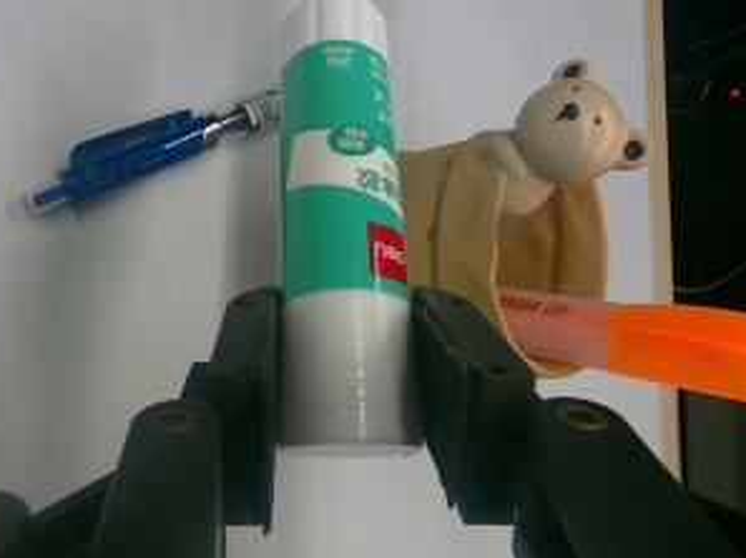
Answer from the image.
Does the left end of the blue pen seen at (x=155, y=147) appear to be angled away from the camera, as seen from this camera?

No.

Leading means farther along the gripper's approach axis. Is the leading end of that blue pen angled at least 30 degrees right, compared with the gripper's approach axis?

Yes.

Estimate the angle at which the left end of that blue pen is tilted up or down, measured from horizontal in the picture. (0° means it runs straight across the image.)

Down by 20 degrees.

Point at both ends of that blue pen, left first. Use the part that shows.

(x=21, y=197) and (x=282, y=100)

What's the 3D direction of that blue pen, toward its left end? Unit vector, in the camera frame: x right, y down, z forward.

x=-0.63, y=0.44, z=-0.64

